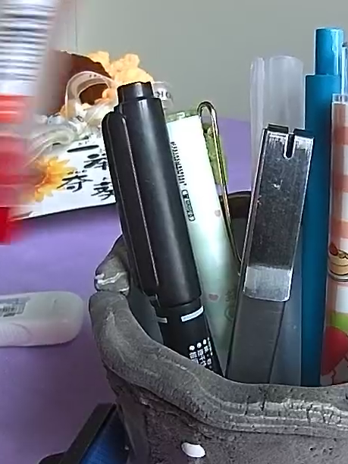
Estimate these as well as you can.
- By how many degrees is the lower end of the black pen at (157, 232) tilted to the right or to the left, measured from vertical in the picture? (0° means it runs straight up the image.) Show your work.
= Ends: lower (199, 378); upper (122, 84)
Result: to the right by 14 deg
